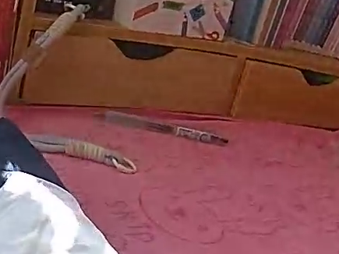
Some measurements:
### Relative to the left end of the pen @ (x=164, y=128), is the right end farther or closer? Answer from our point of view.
farther

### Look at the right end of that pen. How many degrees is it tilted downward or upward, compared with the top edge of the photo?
downward by 12°

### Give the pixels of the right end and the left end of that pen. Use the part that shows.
(x=228, y=142) and (x=101, y=114)

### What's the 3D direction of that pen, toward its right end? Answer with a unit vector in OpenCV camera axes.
[0.96, 0.21, 0.20]

